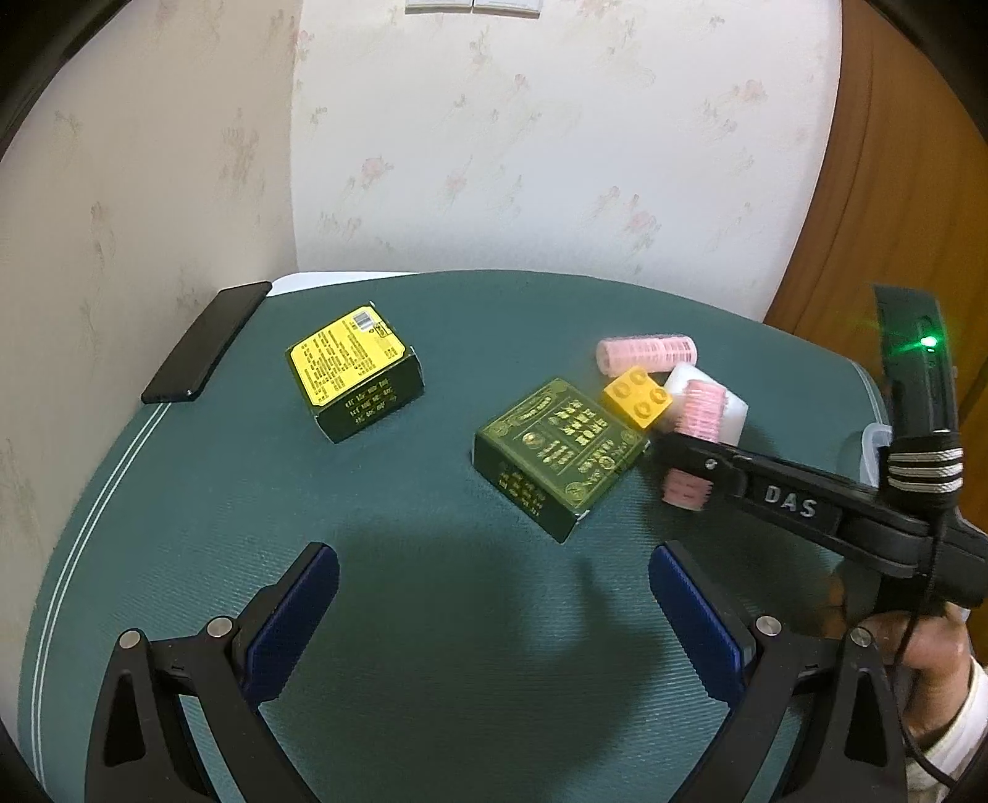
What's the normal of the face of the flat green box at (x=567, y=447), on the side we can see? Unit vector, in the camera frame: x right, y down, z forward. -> [0.07, -0.61, -0.79]
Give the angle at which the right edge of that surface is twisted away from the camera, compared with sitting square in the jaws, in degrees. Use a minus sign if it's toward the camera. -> 4
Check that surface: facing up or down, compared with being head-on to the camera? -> Up.
